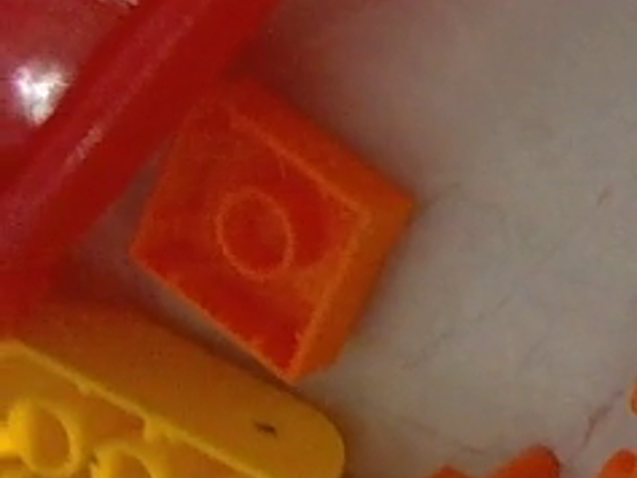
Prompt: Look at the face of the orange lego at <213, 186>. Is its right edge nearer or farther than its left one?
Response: nearer

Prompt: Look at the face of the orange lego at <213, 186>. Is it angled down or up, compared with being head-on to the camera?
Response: down

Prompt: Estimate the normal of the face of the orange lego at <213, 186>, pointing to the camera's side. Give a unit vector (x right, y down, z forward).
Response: (-0.55, 0.32, -0.77)

